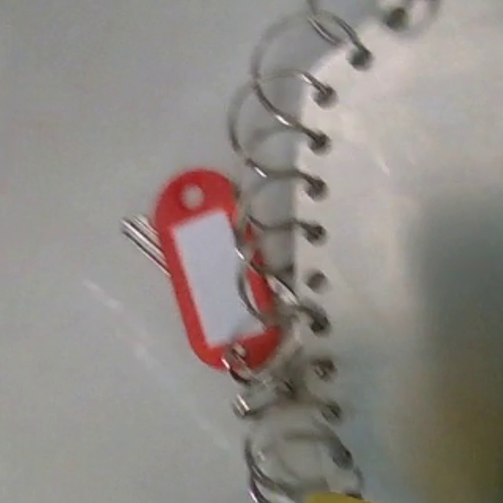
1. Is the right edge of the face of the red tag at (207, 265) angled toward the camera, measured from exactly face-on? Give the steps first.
Normal (right, down, forward): (-0.27, -0.01, -0.96)
Result: yes
